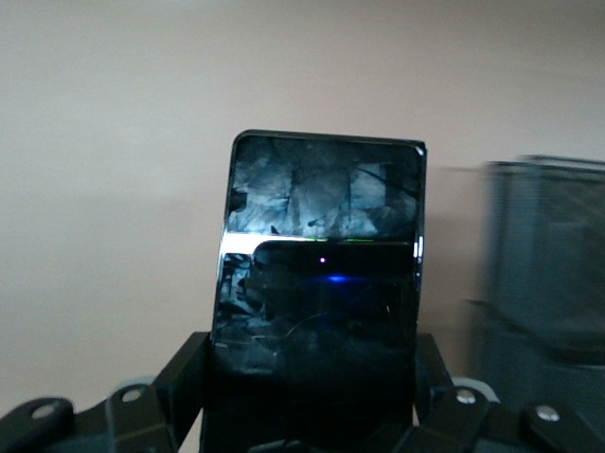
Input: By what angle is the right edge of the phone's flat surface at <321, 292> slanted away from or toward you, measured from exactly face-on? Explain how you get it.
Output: Normal (right, down, forward): x=-0.10, y=-0.06, z=-0.99
Result: Toward by 3 deg
